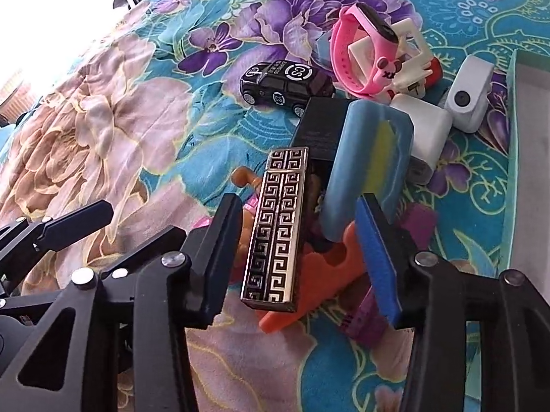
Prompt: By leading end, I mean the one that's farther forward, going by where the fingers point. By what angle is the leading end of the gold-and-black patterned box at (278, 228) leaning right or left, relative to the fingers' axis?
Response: right by 5°

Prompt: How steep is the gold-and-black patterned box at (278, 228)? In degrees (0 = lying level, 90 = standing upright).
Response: 7°

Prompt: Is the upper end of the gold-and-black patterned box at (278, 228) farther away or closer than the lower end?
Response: farther away

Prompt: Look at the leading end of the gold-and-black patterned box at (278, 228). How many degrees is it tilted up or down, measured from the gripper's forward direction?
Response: up by 30°

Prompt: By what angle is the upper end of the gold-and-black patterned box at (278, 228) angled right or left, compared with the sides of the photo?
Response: right by 7°

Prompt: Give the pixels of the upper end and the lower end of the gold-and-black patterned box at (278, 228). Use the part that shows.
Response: (288, 145) and (268, 310)

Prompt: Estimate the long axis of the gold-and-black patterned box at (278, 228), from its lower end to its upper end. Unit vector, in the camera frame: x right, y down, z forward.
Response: (0.12, -0.86, 0.49)

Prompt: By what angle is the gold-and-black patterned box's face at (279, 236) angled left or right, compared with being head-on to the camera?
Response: left by 13°

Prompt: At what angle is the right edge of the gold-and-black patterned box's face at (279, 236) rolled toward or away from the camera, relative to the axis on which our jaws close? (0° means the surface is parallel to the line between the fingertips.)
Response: toward by 10°

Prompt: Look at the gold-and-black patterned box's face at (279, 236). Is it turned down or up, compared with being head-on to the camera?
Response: up

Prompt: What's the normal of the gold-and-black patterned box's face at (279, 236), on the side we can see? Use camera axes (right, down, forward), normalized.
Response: (-0.22, -0.50, -0.83)

